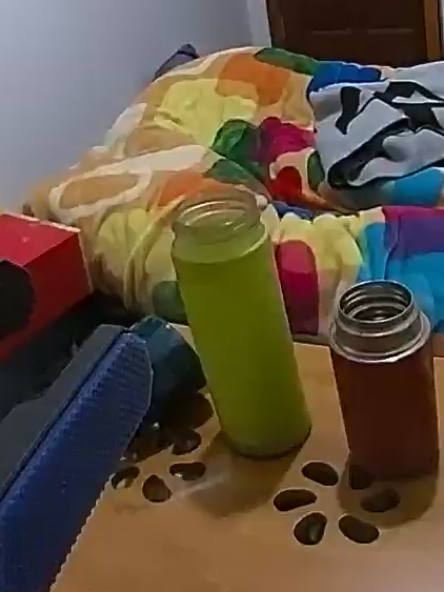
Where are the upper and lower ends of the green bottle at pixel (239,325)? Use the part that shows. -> (211,192) and (273,456)
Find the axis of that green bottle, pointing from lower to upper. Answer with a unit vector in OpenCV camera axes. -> [-0.19, -0.85, -0.49]
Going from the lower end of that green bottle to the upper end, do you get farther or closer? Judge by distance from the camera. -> closer
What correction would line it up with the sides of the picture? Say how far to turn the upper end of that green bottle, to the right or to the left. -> turn it 13° right
